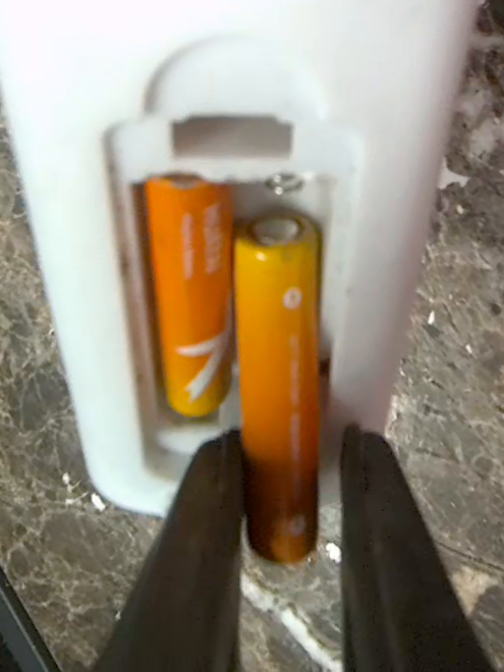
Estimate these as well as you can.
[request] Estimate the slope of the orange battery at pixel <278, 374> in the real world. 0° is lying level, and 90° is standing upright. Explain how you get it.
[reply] Ends: upper <275, 214>; lower <282, 562>
Axis, lower to upper (right, down, forward): (-0.04, -0.80, -0.60)
Up: (-0.24, 0.39, -0.89)
Result: 14 degrees.
